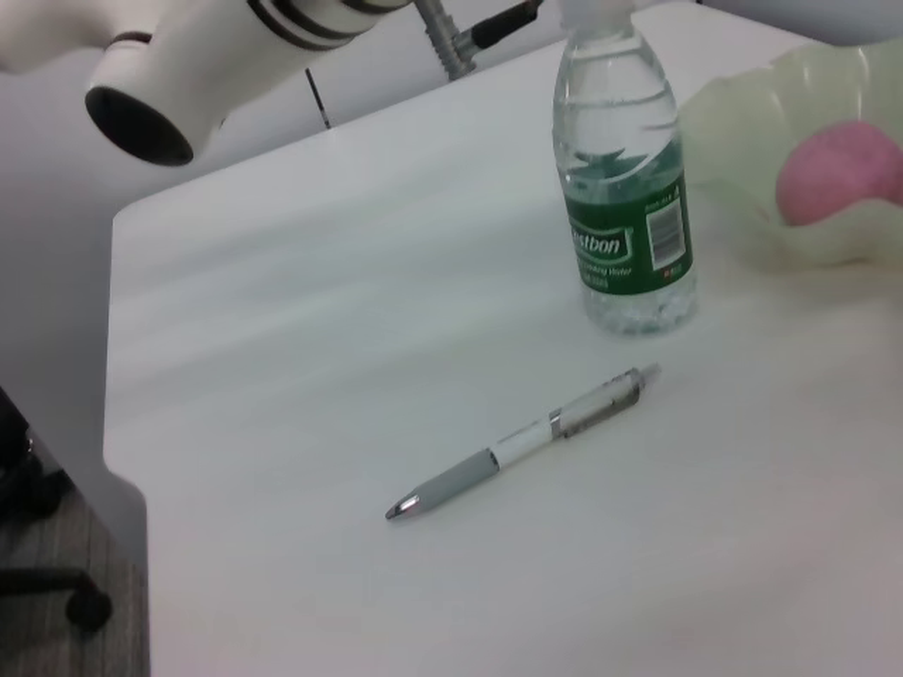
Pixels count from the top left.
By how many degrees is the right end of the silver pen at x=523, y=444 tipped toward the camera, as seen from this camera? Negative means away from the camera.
-13
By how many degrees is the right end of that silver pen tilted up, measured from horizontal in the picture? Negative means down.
28
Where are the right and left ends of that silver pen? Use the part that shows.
x=661, y=370 and x=386, y=517
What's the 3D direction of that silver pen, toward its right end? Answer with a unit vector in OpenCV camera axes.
x=0.88, y=-0.44, z=0.19
